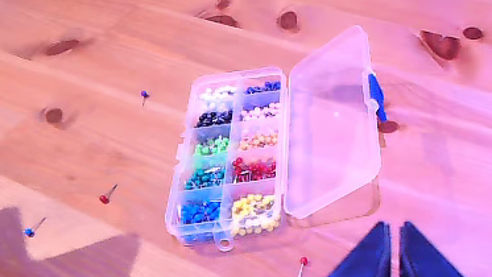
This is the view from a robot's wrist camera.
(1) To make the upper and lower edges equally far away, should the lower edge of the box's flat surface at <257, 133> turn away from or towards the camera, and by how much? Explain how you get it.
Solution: Normal (right, down, forward): x=-0.17, y=-0.68, z=-0.71
Result: Turn it away from the camera by 44°.
